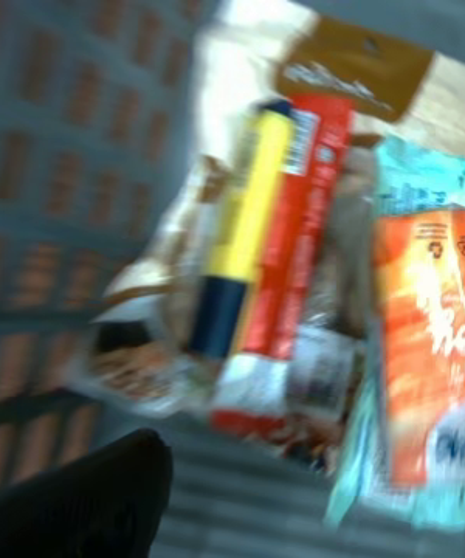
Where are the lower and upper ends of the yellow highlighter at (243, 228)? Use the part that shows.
(206, 357) and (281, 99)
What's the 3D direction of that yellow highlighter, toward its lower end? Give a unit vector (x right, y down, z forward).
x=-0.26, y=0.96, z=-0.08
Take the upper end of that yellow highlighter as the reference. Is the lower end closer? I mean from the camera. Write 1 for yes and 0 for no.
1
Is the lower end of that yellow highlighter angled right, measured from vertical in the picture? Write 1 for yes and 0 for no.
0
